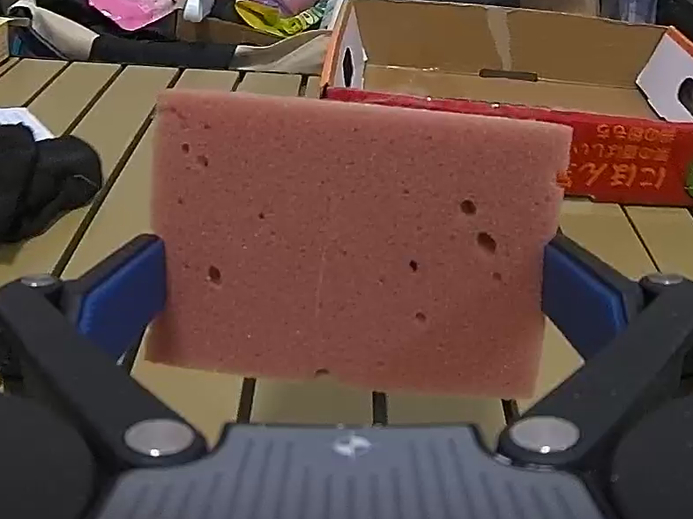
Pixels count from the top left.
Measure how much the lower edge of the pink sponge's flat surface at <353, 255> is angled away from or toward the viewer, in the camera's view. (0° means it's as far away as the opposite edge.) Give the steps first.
Normal (right, down, forward): x=-0.06, y=0.27, z=-0.96
Result: Away from the viewer by 15 degrees.
